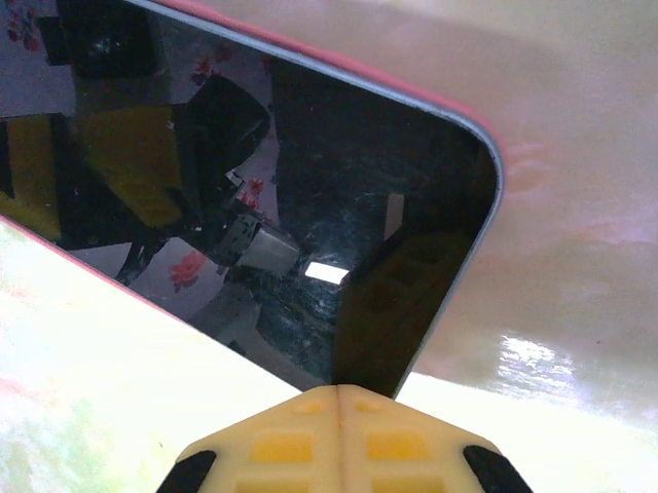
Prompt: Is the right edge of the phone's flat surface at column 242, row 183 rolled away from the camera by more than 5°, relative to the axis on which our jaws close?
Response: nope

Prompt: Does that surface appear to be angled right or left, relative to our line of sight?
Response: left

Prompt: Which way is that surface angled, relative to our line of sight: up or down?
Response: down

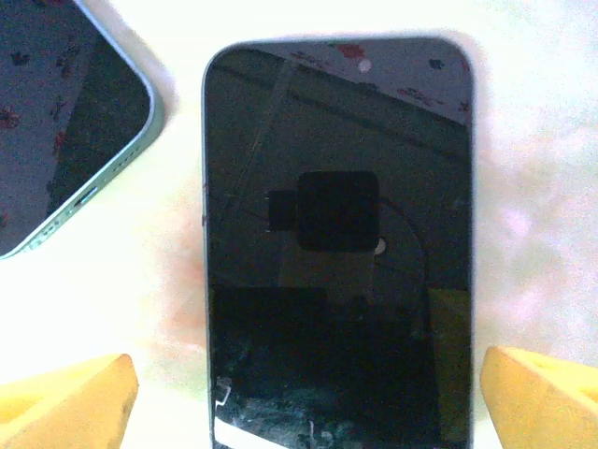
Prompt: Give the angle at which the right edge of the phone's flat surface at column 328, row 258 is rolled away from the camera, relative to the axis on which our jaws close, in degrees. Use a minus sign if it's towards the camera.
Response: -1

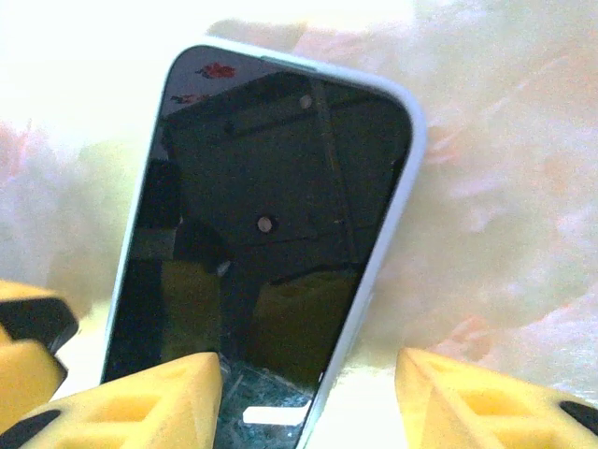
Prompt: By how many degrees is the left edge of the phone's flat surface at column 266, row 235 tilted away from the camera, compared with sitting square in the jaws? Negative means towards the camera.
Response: 19

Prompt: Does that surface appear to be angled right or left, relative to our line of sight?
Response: left

